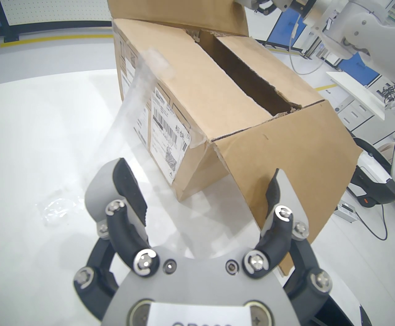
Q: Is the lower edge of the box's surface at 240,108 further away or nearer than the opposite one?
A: Nearer.
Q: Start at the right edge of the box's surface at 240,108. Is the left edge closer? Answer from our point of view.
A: Yes.
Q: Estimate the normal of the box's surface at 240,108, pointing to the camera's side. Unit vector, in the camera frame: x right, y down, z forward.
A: (0.30, -0.50, -0.81)
